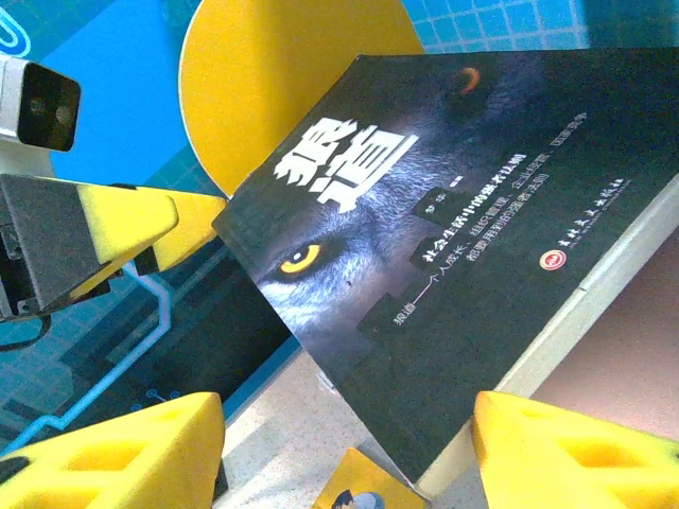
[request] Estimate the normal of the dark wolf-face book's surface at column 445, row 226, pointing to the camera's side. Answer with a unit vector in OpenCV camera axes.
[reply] [-0.57, -0.58, -0.58]
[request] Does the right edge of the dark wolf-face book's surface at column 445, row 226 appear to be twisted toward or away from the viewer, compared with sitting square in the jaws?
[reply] Toward the viewer
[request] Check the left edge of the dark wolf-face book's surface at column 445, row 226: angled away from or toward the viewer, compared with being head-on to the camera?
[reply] Away from the viewer
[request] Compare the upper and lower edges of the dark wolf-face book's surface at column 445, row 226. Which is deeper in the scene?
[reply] The upper edge
